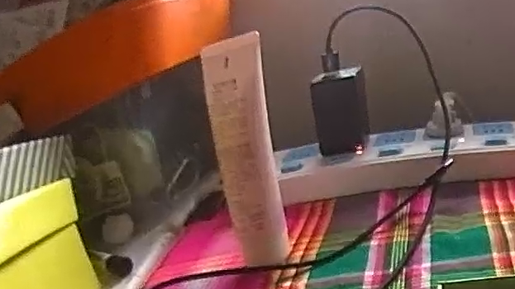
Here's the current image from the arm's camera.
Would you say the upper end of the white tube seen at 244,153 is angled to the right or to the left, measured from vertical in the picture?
left
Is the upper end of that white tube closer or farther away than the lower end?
closer
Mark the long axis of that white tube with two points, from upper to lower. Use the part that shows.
226,39 and 271,266
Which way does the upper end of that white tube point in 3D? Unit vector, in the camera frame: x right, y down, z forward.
[-0.25, -0.96, -0.14]
